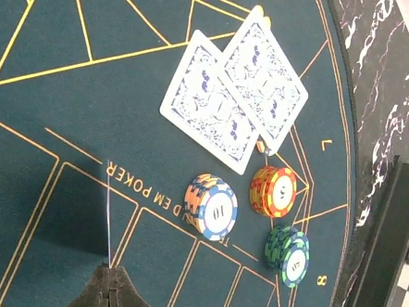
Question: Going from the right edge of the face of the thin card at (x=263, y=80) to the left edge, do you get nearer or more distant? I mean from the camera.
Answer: nearer

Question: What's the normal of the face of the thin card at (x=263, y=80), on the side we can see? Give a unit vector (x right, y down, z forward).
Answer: (0.69, -0.06, -0.72)

